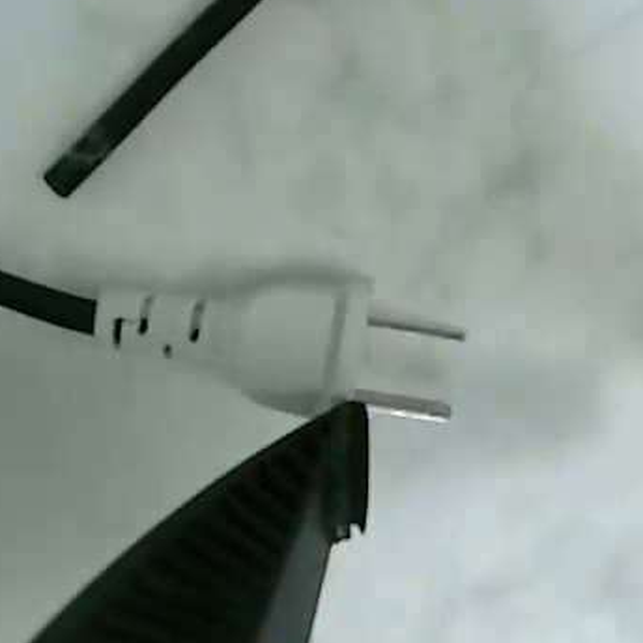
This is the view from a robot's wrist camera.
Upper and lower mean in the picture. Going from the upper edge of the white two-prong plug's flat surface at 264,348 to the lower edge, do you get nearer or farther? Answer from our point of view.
farther
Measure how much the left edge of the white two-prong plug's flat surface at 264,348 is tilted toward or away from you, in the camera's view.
9 degrees away
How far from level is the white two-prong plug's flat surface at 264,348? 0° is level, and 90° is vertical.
1 degree
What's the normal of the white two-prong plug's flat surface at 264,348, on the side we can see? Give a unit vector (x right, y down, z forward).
(-0.09, 0.16, -0.98)
